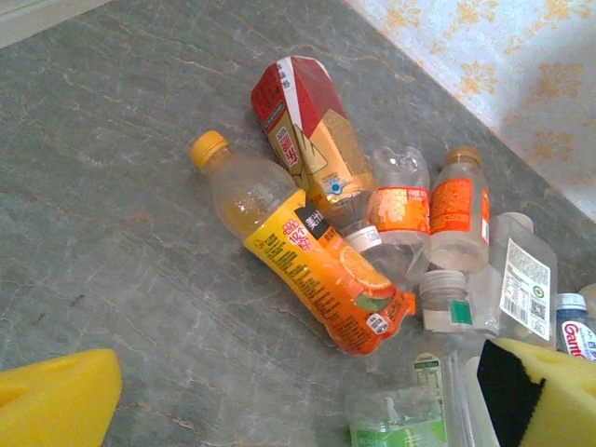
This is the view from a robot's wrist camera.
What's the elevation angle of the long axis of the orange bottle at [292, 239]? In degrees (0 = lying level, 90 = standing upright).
3 deg
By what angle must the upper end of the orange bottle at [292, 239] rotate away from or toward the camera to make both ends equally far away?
turn it 3 deg toward the camera
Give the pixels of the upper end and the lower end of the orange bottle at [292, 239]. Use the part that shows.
[198, 138] and [387, 341]
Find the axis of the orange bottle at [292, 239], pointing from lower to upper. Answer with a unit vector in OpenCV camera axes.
[-0.68, -0.73, 0.06]
